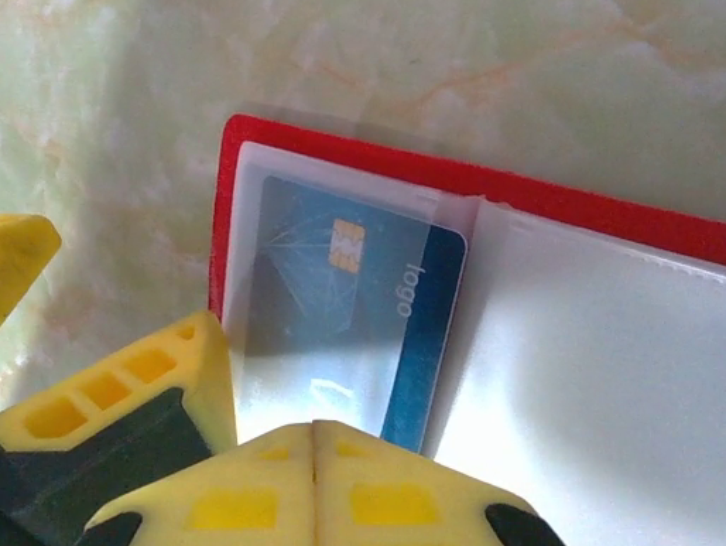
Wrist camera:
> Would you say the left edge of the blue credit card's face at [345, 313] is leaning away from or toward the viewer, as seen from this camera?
Away
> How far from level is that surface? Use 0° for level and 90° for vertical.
3°
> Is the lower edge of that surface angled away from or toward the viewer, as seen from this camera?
Away
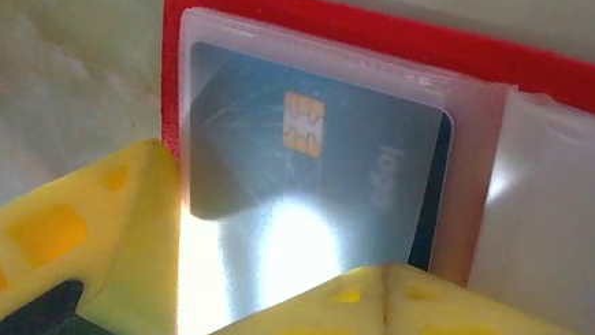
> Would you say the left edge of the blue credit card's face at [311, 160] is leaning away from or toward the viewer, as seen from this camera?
Away
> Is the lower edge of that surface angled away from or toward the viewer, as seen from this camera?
Away
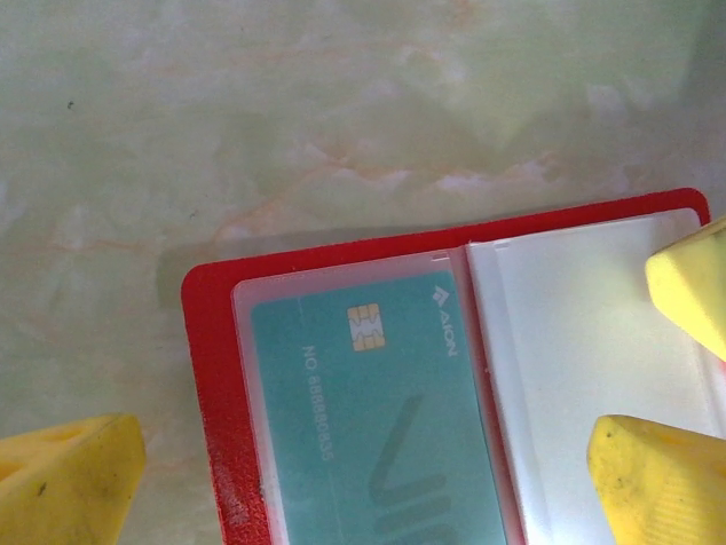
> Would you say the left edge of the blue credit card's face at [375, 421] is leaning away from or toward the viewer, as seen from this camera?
Toward
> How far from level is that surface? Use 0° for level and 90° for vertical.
3°
